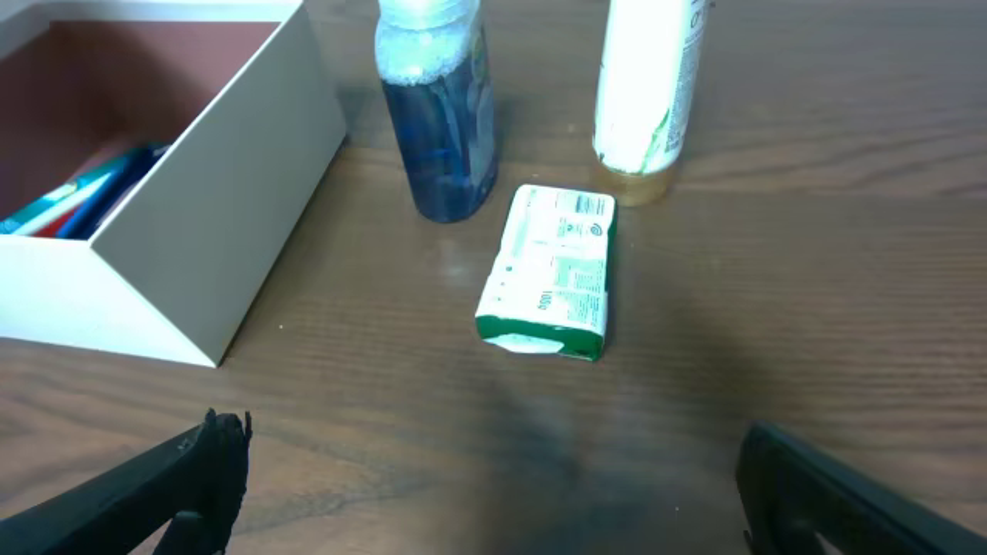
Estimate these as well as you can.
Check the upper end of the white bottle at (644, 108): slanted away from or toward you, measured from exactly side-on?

Toward.

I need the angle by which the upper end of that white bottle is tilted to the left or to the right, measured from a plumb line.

Left by 2°.

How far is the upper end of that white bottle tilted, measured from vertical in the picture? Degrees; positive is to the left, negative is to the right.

-8

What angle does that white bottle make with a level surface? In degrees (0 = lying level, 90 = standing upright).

84°.

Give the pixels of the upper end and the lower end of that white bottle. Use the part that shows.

(660, 0) and (630, 205)

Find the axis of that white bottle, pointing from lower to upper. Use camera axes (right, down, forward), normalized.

[-0.08, -0.69, -0.72]

